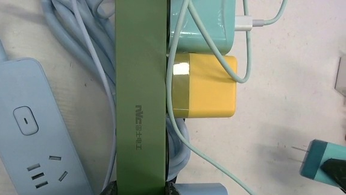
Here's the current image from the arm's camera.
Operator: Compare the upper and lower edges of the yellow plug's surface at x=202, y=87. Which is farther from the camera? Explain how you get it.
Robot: Normal (right, down, forward): [0.24, -0.14, -0.96]
Result: Upper
